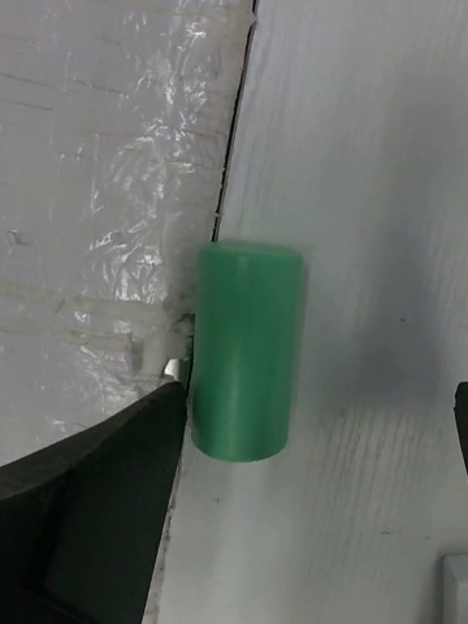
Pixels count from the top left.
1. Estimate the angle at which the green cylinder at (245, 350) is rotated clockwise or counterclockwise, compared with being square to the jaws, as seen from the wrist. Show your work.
Ends: upper (246, 243); lower (244, 460)
Axis, lower to upper (right, down, forward): (0.00, -0.98, -0.22)
Fingers: (0.12, -0.76, 0.64)
Result: clockwise by 3°
